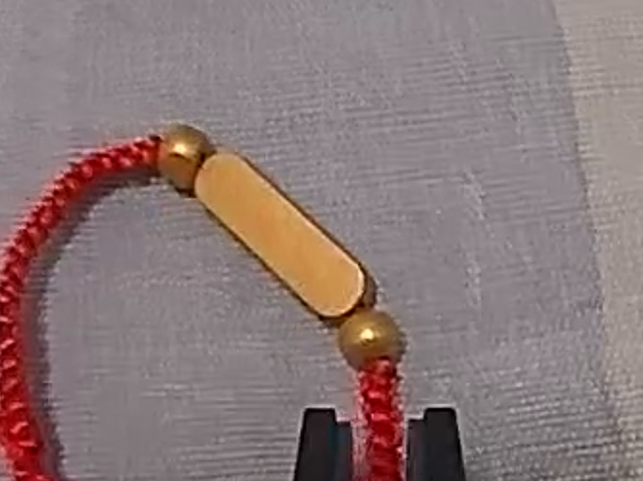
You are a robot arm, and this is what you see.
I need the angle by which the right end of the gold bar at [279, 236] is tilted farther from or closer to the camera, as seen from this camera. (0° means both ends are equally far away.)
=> 23° closer to the camera
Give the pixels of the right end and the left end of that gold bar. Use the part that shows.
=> [357, 308] and [202, 163]
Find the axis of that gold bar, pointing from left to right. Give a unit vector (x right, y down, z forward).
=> (0.69, 0.63, -0.36)
